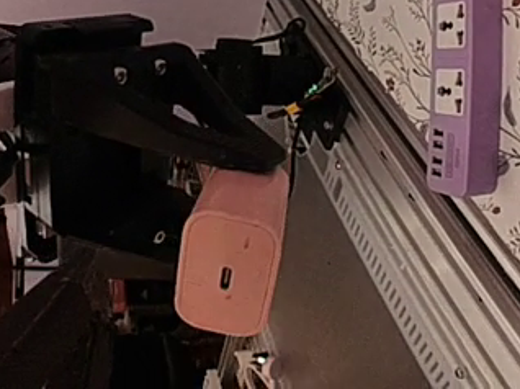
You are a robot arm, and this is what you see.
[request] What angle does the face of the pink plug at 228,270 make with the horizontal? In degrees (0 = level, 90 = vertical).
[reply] 66°.
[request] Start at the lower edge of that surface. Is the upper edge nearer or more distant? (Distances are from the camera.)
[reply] Nearer.
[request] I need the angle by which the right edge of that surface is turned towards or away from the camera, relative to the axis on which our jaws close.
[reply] Towards the camera by 1°.
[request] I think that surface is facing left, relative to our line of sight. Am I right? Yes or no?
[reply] Yes.
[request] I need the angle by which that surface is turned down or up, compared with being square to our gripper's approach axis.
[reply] Up by 19°.
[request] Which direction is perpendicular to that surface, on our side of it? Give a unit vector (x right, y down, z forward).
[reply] (-0.12, 0.44, -0.89)
